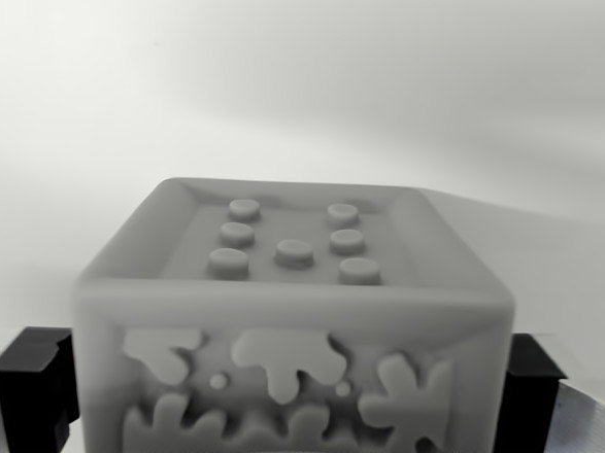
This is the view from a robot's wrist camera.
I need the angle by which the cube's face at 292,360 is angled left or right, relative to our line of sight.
0°

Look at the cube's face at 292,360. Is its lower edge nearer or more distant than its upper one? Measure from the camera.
More distant

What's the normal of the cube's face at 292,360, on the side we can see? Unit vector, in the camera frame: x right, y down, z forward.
(0.02, 0.30, -0.95)

